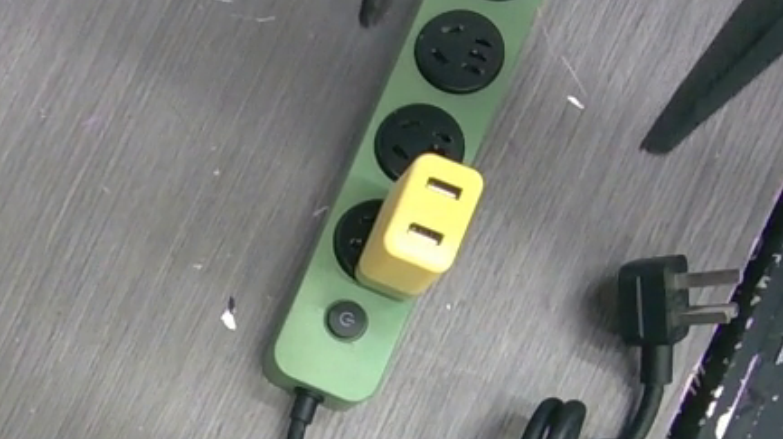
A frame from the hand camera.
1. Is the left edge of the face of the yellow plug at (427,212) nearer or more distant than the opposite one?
Nearer
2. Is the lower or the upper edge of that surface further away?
The upper edge
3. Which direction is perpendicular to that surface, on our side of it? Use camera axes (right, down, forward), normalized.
[0.29, -0.29, -0.91]
